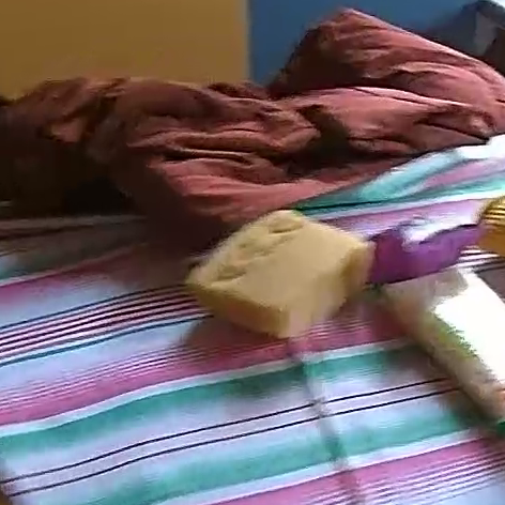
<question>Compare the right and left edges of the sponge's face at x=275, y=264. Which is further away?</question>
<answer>Left.</answer>
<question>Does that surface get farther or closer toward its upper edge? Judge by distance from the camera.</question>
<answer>Farther.</answer>
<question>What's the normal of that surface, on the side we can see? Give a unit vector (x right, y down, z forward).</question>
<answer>x=-0.16, y=-0.78, z=-0.61</answer>
